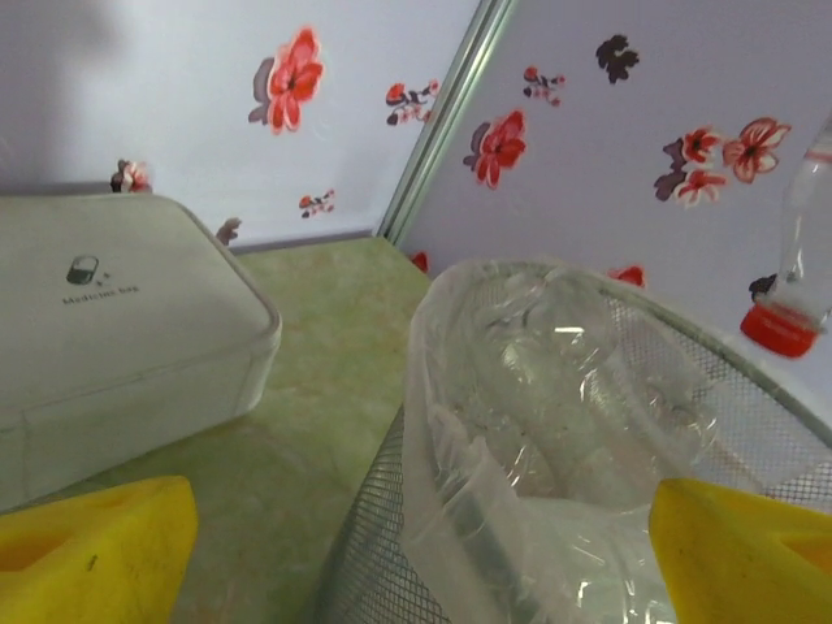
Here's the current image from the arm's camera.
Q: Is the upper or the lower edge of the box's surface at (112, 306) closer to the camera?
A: the lower edge
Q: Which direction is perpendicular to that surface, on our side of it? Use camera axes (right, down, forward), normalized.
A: x=0.41, y=-0.74, z=-0.54
